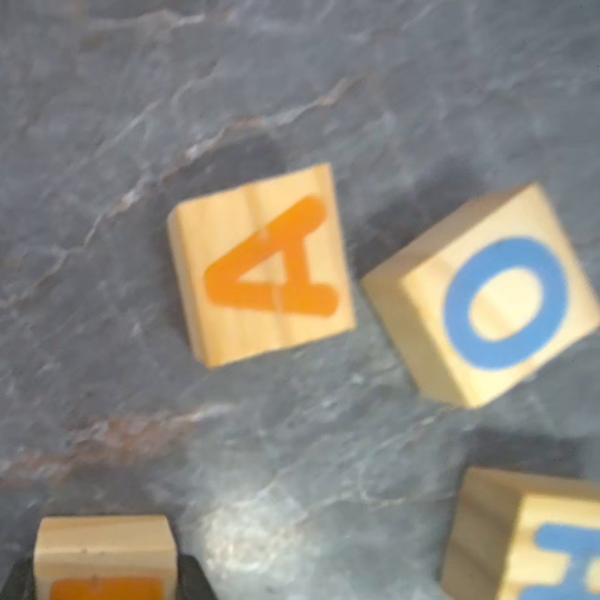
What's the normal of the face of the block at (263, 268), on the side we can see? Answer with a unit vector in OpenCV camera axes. (0.45, 0.03, -0.89)
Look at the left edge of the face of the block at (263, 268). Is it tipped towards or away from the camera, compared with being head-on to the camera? Towards
